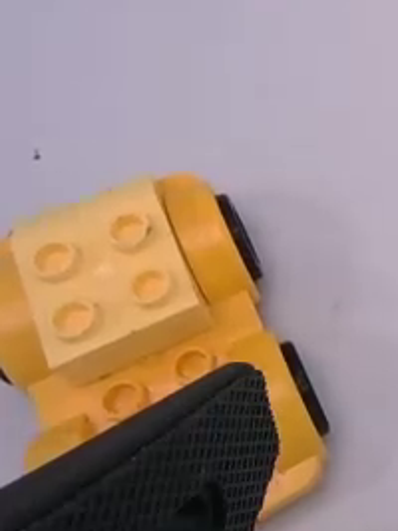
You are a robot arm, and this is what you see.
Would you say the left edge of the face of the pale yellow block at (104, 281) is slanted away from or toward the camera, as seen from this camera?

away from the camera

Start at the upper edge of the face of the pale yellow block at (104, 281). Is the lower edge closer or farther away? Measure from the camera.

closer

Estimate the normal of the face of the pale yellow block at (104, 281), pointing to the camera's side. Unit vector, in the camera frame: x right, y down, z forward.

x=-0.18, y=-0.32, z=-0.93

